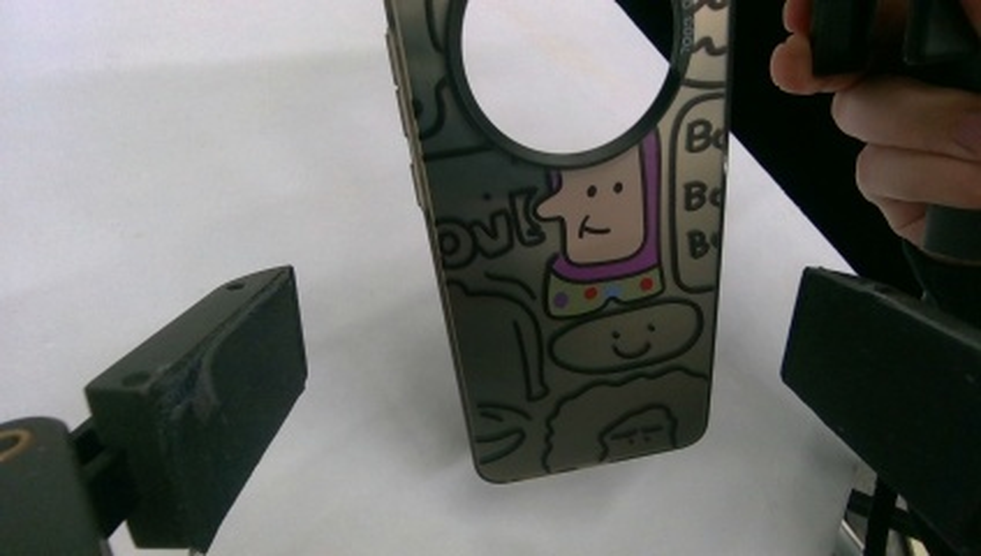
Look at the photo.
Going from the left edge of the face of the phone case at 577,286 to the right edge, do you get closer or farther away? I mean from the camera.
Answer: Farther away.
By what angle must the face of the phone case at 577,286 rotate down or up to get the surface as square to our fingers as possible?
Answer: Turn it up by 6°.
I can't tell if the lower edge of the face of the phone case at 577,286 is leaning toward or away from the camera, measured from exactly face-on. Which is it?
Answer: Away.
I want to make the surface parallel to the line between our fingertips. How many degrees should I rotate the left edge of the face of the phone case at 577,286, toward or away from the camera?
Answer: Turn it away from the camera by 7°.
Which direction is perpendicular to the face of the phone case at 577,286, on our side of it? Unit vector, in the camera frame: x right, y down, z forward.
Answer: x=0.13, y=0.40, z=-0.91
